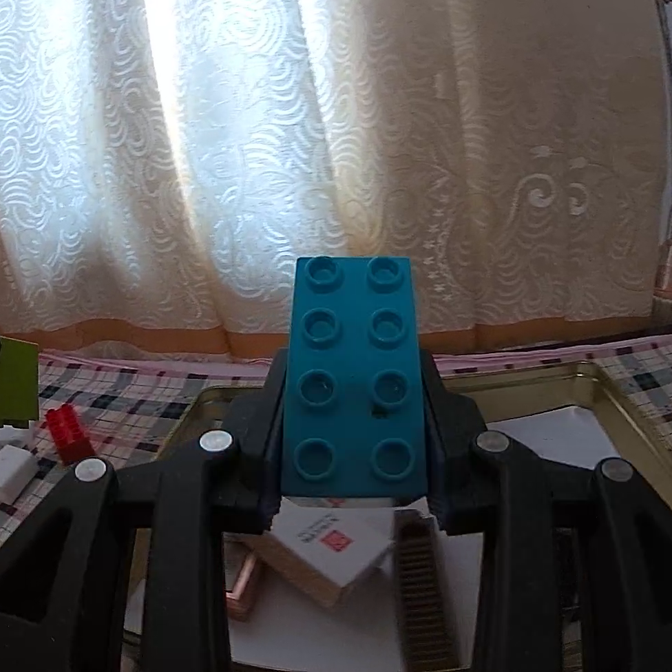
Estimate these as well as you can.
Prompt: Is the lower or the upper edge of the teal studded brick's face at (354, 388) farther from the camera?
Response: Upper.

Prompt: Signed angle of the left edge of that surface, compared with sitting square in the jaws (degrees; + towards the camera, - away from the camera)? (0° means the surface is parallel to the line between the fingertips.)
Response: 0

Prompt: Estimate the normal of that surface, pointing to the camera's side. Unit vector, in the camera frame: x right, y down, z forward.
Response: [-0.02, -0.42, -0.91]

